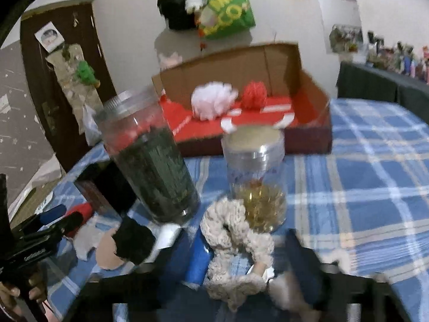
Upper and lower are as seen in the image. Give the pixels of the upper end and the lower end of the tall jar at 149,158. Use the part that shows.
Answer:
123,92 and 183,222
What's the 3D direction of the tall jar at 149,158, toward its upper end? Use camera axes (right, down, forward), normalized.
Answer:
(-0.25, -0.84, -0.47)
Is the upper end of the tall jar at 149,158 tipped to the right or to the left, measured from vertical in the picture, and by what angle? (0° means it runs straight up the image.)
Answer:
25° left
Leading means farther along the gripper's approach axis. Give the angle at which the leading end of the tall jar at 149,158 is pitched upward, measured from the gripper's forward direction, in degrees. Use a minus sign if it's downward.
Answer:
-67
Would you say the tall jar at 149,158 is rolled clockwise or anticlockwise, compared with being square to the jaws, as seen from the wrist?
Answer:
Anticlockwise
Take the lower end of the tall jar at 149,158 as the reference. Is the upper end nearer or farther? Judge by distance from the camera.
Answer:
Nearer
